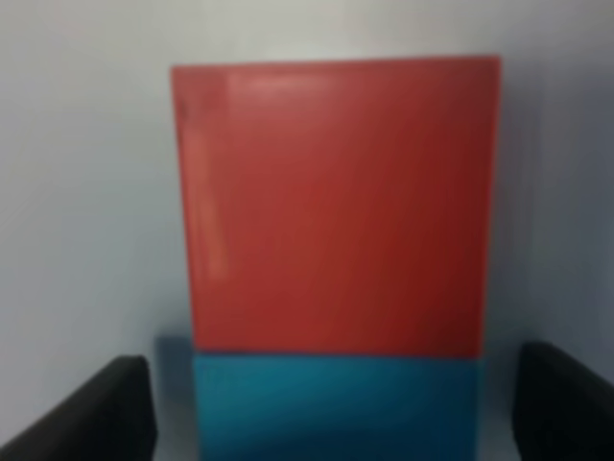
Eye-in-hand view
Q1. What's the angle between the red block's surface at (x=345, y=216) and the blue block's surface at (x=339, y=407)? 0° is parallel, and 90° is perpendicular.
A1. 1 deg

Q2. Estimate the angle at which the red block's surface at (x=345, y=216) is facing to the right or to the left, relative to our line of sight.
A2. 1 deg to the left

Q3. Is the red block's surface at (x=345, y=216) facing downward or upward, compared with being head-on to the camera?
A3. downward

